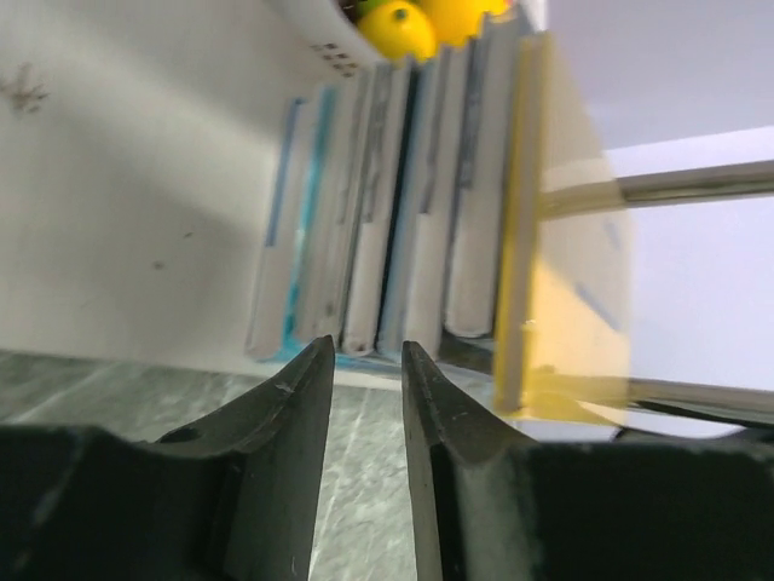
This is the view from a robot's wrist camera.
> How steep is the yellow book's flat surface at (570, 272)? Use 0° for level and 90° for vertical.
1 deg
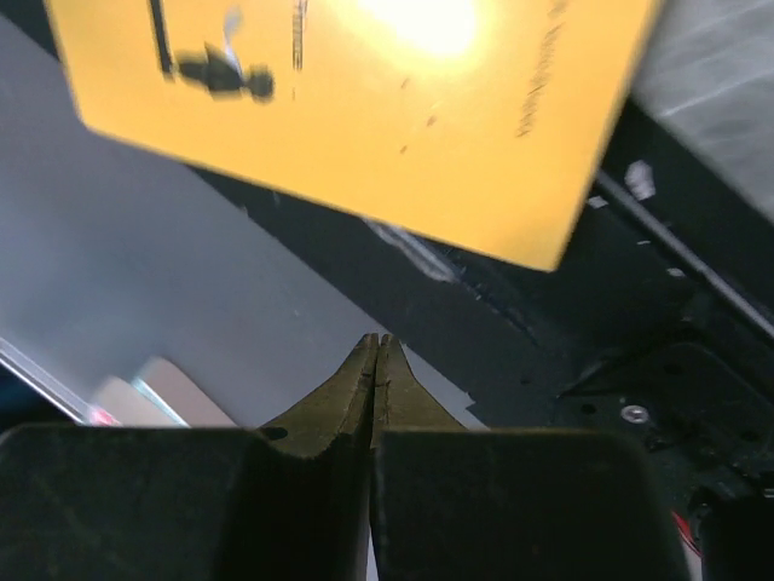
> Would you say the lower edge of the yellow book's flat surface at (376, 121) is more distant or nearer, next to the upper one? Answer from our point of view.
more distant
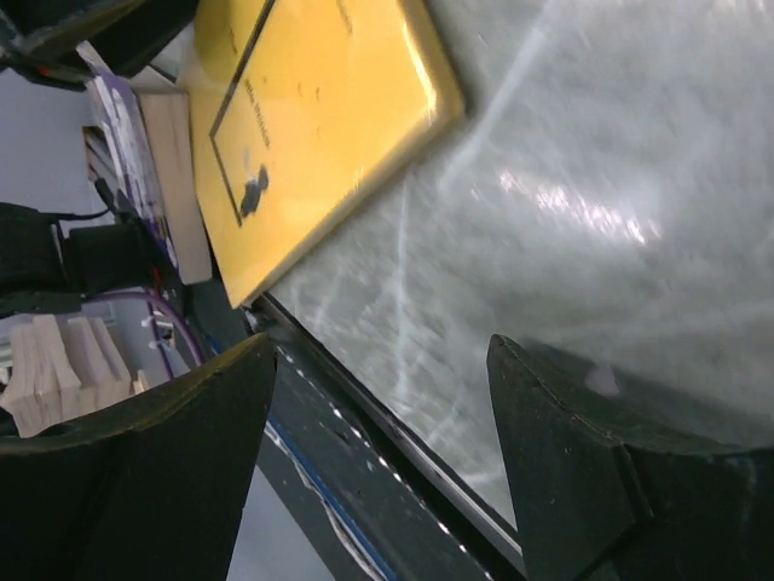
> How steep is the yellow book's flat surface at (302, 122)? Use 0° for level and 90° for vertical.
1 deg
